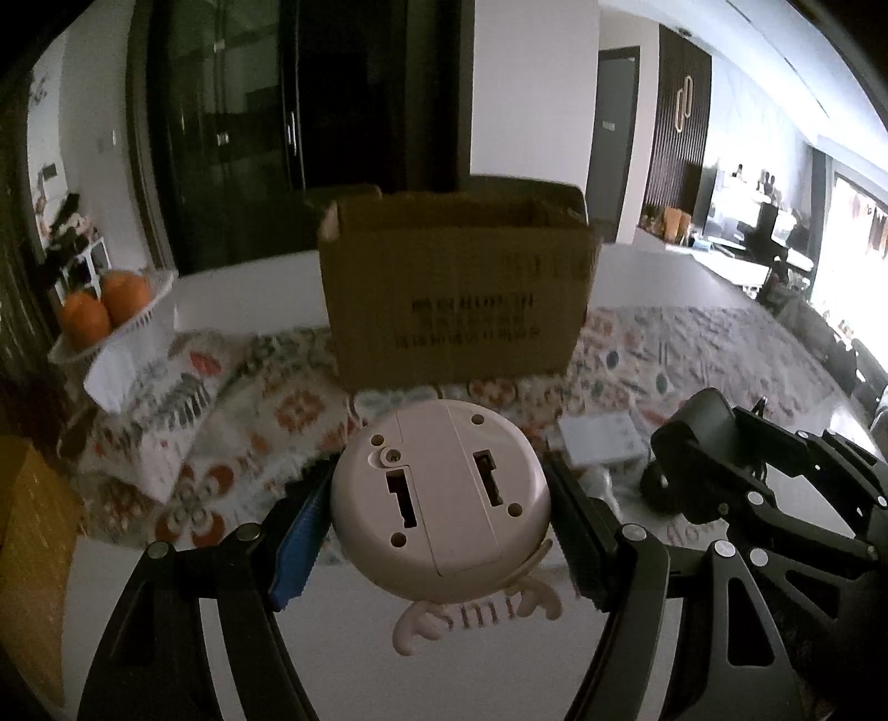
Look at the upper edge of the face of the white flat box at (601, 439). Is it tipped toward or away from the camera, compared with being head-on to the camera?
away
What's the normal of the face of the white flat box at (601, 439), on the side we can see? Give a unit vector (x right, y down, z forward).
x=0.04, y=-0.75, z=-0.66
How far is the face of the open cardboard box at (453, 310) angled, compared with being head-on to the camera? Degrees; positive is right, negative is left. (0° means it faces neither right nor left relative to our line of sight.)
12
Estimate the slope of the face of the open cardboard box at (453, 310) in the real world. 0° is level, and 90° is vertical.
89°
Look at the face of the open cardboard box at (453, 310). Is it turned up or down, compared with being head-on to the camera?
down
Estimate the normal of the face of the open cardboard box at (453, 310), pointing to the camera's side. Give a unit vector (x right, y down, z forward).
x=0.15, y=0.64, z=-0.75
